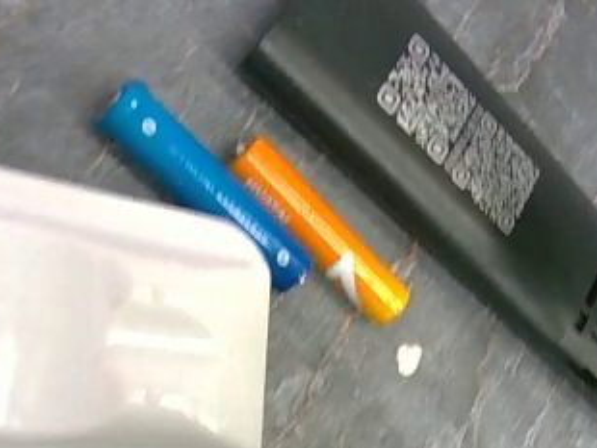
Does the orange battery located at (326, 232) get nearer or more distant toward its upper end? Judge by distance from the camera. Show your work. Ends: upper (245, 147); lower (401, 312)
Axis, lower to upper (right, down, forward): x=-0.70, y=-0.70, z=-0.14
Result: Nearer.
